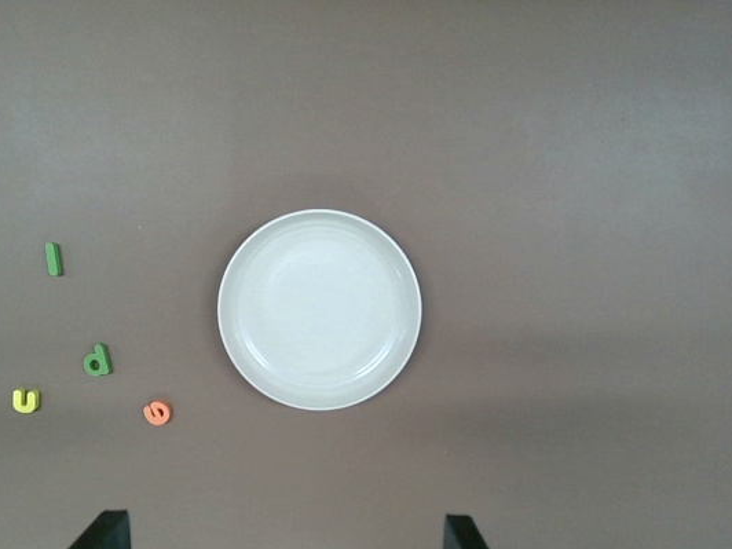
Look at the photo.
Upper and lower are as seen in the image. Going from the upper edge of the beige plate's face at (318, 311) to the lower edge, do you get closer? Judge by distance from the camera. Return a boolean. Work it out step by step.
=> Normal (right, down, forward): (0.09, 0.10, -0.99)
Result: false
